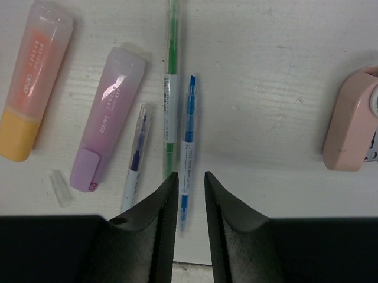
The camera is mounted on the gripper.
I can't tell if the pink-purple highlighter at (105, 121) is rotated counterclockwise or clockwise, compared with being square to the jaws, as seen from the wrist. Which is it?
clockwise
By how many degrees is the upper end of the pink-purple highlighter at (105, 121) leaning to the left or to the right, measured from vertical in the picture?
17° to the right
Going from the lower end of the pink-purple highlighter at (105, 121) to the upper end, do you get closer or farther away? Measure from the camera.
closer
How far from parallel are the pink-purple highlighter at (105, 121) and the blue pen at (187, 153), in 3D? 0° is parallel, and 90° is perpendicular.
21°
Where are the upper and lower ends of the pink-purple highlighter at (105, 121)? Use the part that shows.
(127, 51) and (83, 191)
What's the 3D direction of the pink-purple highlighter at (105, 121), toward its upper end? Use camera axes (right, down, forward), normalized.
x=0.41, y=-0.82, z=-0.39
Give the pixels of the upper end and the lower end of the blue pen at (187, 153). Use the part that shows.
(191, 76) and (183, 231)
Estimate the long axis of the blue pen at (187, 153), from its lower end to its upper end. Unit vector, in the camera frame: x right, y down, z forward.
x=0.05, y=-0.89, z=-0.46
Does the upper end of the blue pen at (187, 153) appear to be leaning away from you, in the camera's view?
no
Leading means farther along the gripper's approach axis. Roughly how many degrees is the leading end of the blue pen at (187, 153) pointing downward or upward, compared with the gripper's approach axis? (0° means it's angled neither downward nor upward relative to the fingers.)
68° upward
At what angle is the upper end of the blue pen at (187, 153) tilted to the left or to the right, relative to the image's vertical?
3° to the right
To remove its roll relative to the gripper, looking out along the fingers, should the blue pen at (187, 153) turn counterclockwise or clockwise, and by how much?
turn it 4° counterclockwise
